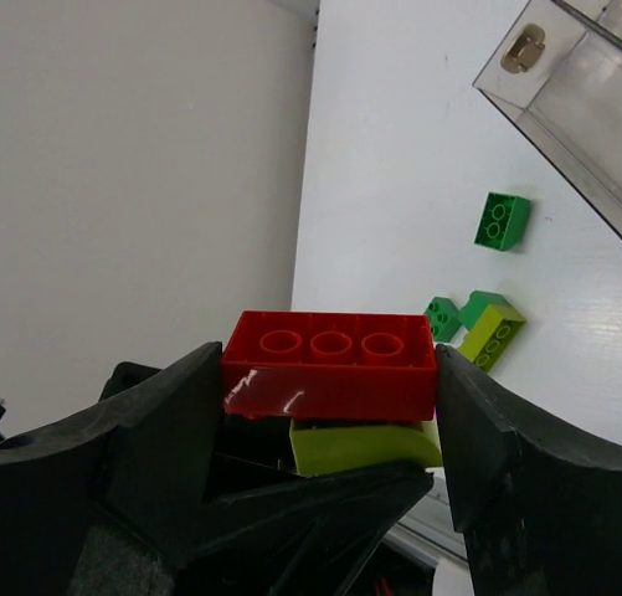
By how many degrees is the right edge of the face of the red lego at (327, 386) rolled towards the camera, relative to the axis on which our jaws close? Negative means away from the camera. 4
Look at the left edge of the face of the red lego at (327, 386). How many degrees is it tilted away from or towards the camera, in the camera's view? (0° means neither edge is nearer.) 7° away.
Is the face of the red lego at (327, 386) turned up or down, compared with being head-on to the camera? Down.
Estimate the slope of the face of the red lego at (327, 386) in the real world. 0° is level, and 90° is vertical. 58°.
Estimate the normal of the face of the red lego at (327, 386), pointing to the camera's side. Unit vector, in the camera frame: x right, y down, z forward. (-0.14, 0.42, -0.90)
